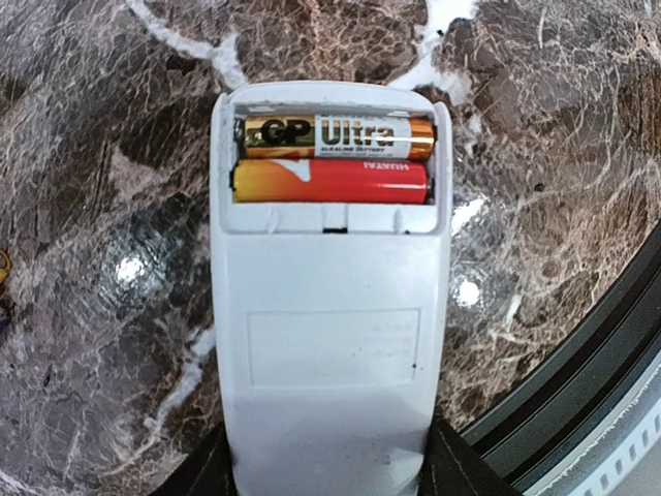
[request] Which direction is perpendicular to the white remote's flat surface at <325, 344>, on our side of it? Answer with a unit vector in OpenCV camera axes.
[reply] [0.10, 0.06, -0.99]
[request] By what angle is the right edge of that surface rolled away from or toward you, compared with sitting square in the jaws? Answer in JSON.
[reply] {"direction": "away", "degrees": 5}
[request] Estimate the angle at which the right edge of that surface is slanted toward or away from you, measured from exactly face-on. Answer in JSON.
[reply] {"direction": "away", "degrees": 5}
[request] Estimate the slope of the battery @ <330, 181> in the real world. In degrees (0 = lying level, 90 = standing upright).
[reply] 1°
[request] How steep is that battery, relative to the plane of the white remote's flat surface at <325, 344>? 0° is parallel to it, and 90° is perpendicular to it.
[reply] 1°
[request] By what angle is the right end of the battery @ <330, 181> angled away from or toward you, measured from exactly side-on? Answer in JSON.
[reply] {"direction": "away", "degrees": 5}
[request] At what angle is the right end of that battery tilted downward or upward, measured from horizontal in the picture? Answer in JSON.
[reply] {"direction": "down", "degrees": 2}
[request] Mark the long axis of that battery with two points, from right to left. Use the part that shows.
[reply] <428, 186> and <231, 180>
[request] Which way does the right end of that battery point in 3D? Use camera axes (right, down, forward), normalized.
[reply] [1.00, 0.01, 0.09]
